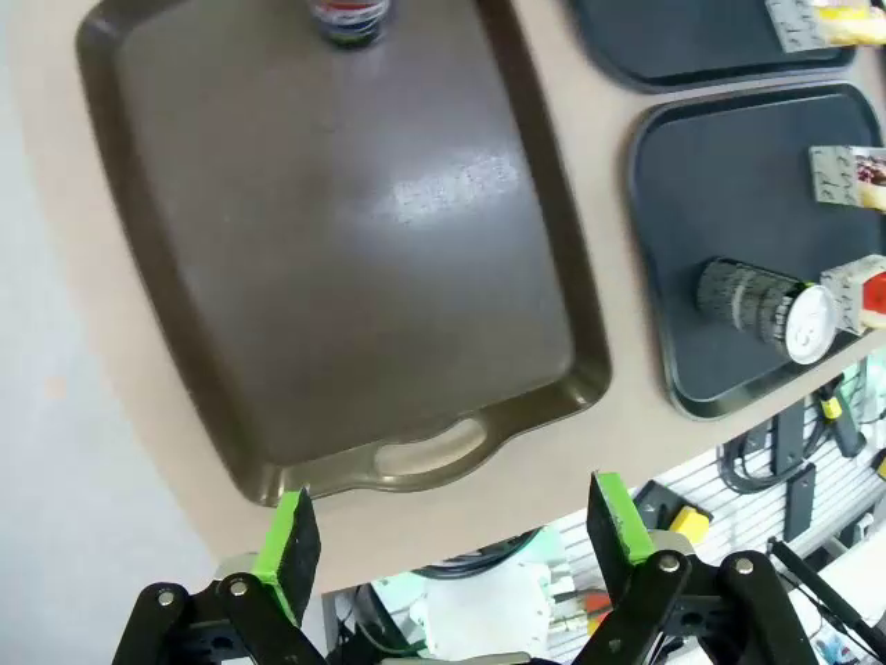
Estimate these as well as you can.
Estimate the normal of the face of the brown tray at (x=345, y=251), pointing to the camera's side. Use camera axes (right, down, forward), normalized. (0.14, 0.27, -0.95)
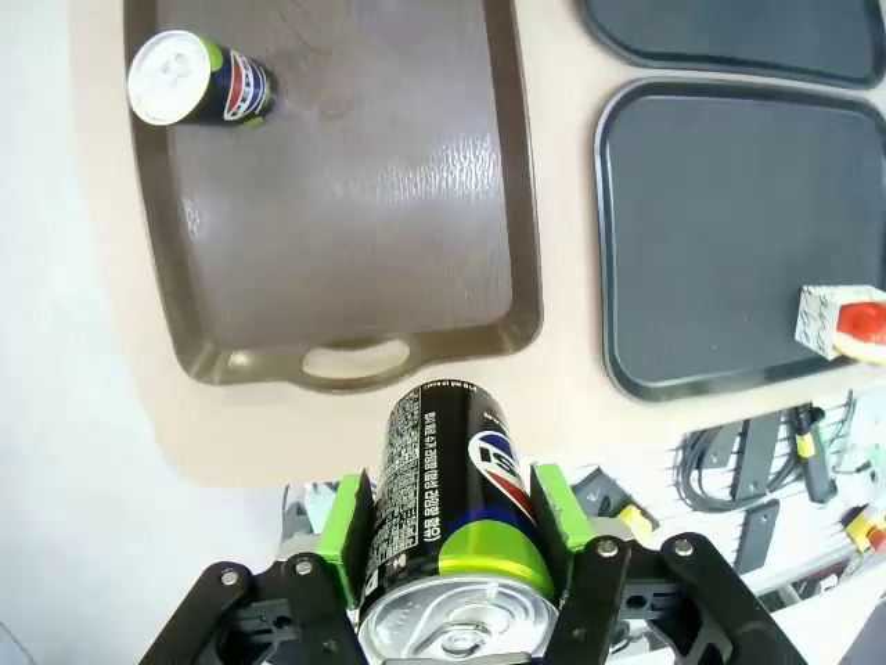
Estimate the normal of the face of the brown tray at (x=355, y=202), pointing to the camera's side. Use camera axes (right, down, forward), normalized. (0.02, 0.34, -0.94)
